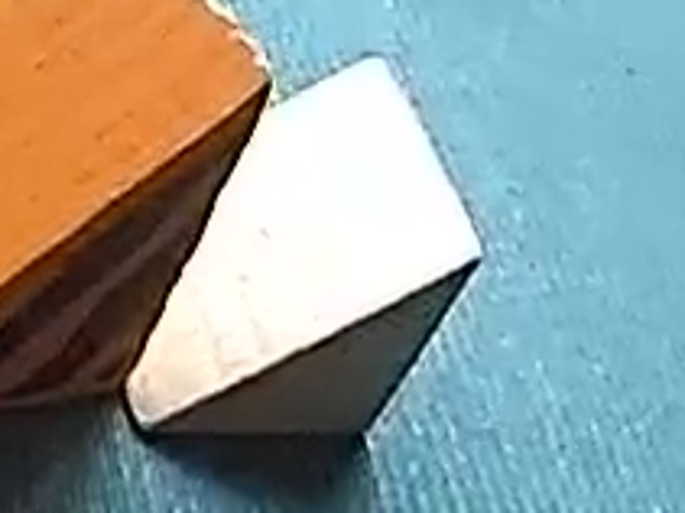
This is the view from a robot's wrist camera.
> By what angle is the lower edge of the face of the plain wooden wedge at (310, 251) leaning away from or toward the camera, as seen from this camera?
toward by 32 degrees
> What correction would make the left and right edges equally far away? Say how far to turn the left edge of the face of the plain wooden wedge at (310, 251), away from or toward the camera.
turn it toward the camera by 20 degrees
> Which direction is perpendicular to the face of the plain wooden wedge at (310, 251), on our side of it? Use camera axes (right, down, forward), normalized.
x=-0.28, y=-0.51, z=-0.81
